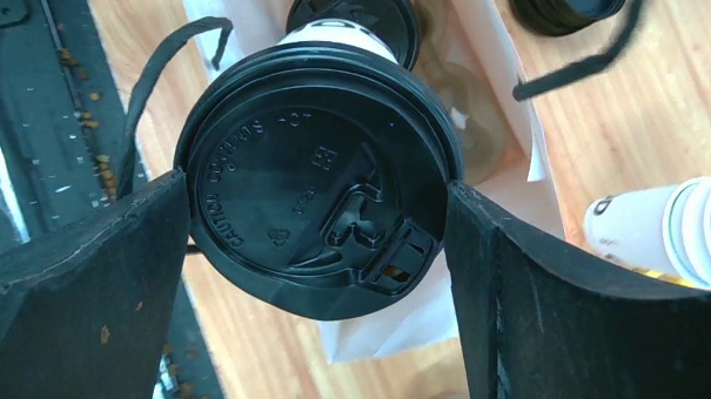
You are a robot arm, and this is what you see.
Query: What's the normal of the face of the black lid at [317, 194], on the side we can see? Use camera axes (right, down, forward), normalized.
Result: x=-0.01, y=0.37, z=-0.93
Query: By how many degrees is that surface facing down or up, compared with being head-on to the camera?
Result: 21 degrees down
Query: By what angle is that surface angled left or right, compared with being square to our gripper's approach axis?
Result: 3 degrees left
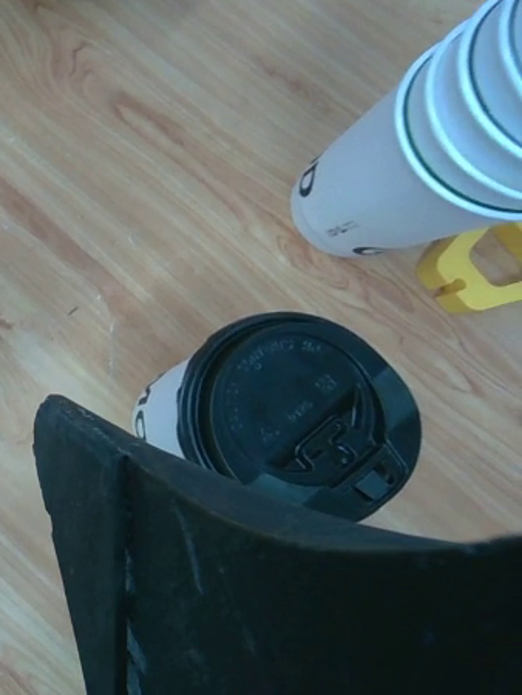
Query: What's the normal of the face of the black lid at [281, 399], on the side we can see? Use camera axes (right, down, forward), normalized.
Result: x=0.45, y=-0.13, z=-0.88
